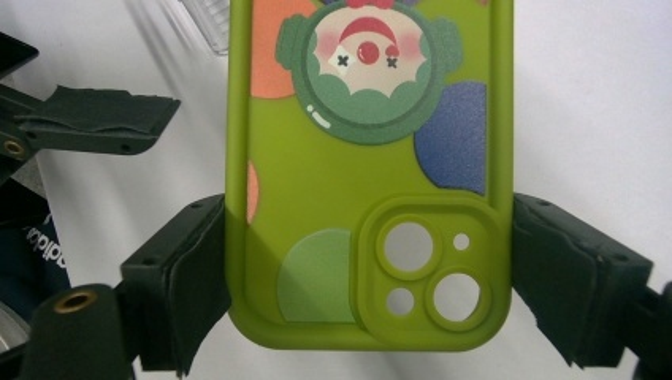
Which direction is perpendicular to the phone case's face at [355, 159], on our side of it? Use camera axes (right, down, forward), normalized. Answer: (-0.04, 0.01, -1.00)
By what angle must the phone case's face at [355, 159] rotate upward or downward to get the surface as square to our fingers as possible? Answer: Turn it 17 degrees downward
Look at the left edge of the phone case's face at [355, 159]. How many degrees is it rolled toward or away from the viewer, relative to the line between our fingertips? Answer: 3 degrees away from the viewer
